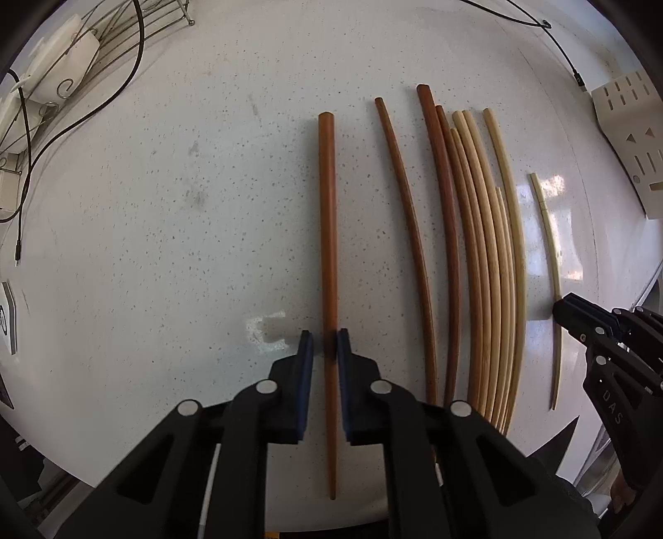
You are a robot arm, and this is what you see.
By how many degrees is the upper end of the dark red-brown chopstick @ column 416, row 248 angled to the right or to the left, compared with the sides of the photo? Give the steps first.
Ends: upper column 377, row 97; lower column 432, row 403
Result: to the left by 10°

